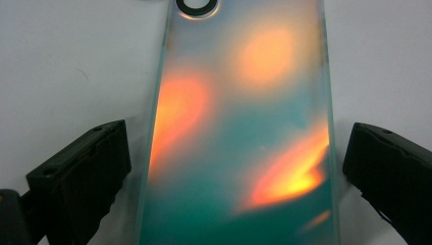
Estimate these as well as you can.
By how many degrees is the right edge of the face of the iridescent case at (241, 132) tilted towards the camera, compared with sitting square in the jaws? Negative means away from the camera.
1
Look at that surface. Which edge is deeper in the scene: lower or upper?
upper
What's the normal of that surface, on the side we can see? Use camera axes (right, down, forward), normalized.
[-0.01, -0.26, -0.97]
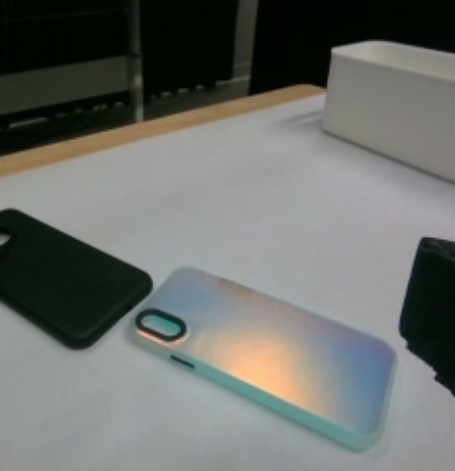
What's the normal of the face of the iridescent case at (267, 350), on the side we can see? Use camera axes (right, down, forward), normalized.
[0.09, -0.82, -0.56]
